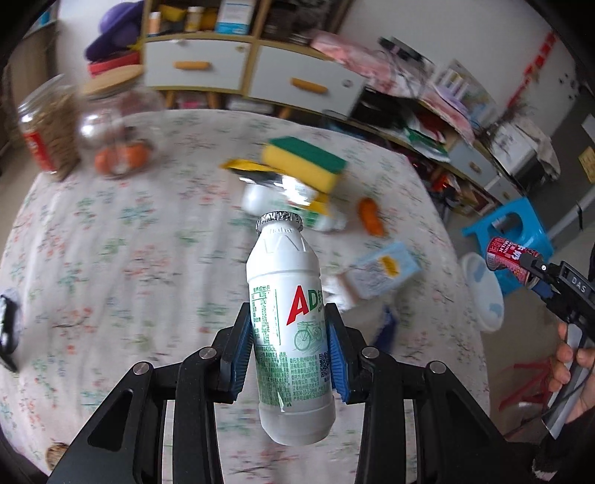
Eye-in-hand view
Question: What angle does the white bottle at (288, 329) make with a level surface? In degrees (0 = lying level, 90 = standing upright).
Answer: 9 degrees.

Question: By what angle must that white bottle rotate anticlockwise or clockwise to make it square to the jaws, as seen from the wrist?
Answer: Turn it clockwise by 6 degrees.

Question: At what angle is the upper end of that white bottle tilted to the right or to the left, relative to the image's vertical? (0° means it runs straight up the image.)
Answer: Left by 5 degrees.

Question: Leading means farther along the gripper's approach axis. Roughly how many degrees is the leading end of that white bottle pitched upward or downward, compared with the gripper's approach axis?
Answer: Up by 56 degrees.

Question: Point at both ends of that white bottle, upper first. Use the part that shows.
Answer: (280, 211) and (299, 445)

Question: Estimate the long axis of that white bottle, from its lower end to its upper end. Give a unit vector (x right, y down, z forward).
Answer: (-0.09, -0.93, 0.36)

